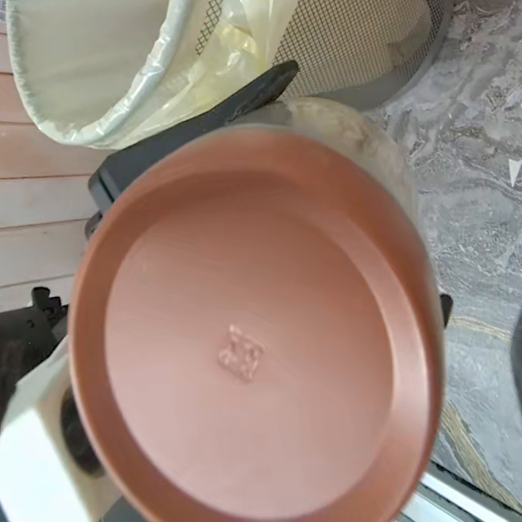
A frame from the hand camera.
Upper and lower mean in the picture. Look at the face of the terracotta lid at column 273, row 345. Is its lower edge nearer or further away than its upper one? Further away.
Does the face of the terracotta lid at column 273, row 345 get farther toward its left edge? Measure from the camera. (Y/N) Y
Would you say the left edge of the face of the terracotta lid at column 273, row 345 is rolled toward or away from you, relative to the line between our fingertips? Away from me.
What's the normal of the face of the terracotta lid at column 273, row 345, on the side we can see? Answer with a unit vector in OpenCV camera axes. [-0.24, 0.38, -0.89]
